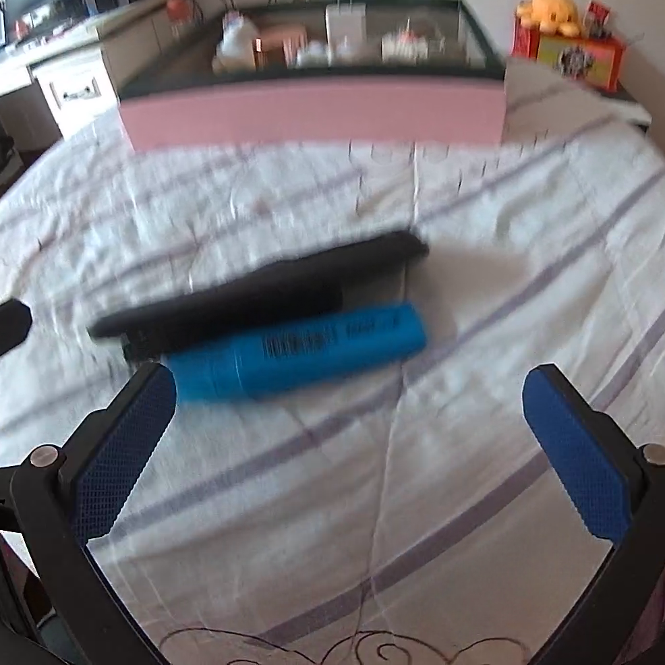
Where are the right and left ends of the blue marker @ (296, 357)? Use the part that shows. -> (423, 322) and (169, 385)
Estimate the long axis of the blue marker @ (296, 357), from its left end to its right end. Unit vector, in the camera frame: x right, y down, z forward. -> (0.96, -0.25, 0.09)
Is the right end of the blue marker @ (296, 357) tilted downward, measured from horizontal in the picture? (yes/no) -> no
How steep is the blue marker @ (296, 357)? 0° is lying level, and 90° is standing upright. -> 2 degrees
